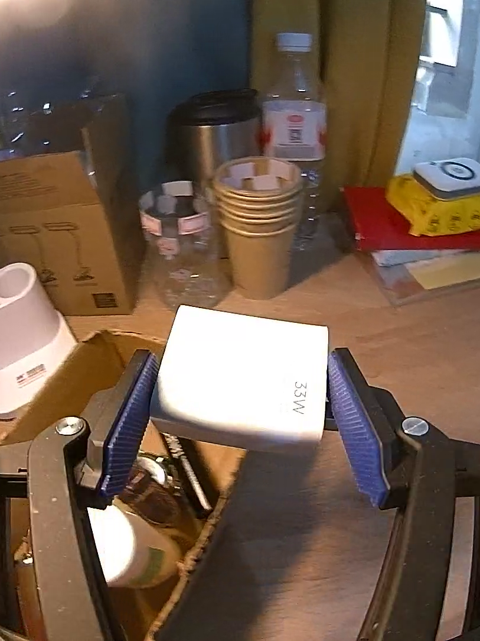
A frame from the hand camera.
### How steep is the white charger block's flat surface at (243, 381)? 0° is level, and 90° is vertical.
9°

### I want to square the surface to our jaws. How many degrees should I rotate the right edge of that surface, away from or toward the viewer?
0°

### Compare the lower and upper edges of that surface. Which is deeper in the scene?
Upper

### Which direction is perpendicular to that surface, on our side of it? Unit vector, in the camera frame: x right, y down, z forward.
x=0.00, y=-0.55, z=-0.83

